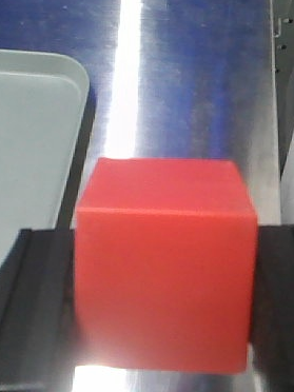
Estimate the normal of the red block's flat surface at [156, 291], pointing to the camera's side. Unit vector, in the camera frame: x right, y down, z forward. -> x=0.10, y=0.47, z=-0.87
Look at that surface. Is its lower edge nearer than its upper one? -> no
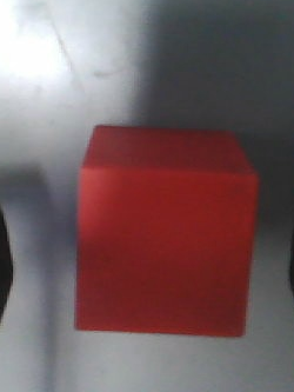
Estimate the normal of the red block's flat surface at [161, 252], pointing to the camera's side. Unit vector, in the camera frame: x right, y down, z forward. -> x=0.01, y=0.30, z=-0.95
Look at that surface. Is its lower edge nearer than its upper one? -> no
